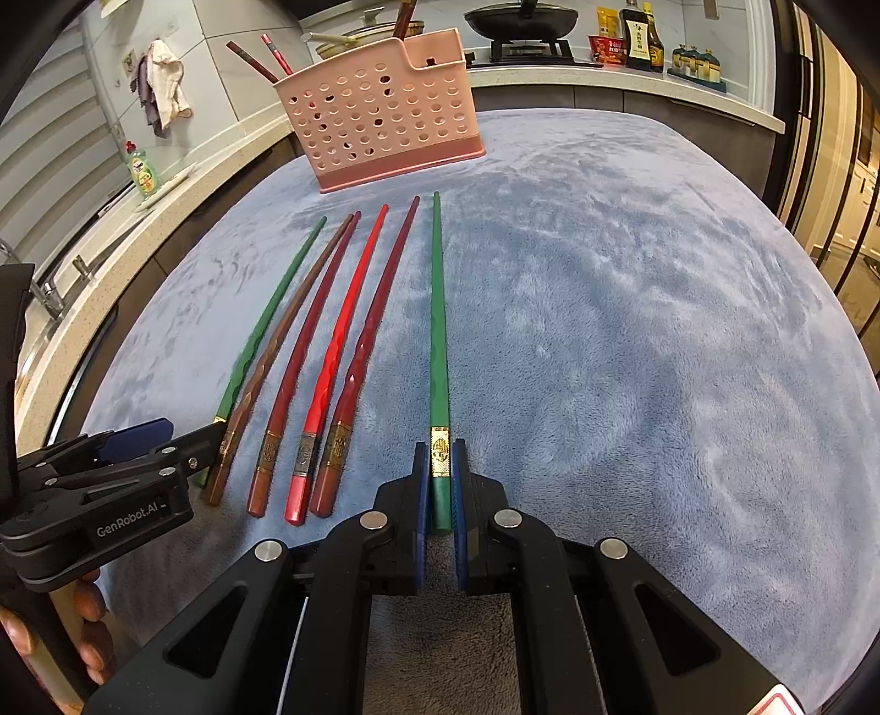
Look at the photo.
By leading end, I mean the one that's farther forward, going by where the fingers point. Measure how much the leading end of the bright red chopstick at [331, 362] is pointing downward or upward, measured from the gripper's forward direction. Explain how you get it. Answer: Ends: upper [386, 204]; lower [293, 525]
Axis, lower to upper (right, down, forward): x=0.05, y=-0.79, z=0.61
Fingers: x=0.00, y=-0.22, z=0.98
Result: 39 degrees upward
